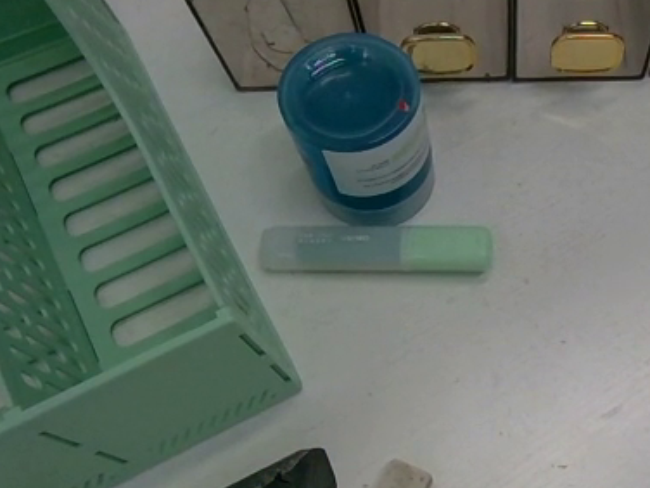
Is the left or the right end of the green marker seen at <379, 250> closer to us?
right
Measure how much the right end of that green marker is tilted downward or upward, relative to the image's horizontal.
0 deg
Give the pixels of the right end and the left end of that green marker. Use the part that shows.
<491, 252> and <260, 250>
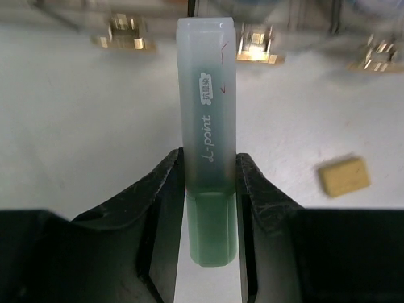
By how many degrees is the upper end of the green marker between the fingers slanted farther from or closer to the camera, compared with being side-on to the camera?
23 deg closer
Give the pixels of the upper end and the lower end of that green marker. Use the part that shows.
<204, 18> and <213, 266>
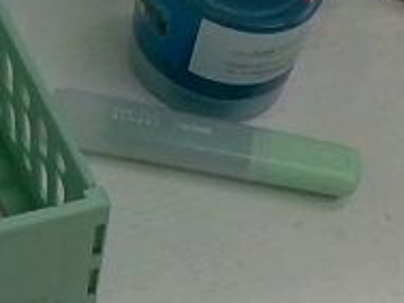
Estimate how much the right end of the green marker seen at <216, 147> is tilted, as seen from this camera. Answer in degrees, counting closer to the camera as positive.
-2
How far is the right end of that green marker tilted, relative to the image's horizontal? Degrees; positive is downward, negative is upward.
11
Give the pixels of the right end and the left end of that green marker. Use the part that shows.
<359, 176> and <53, 114>
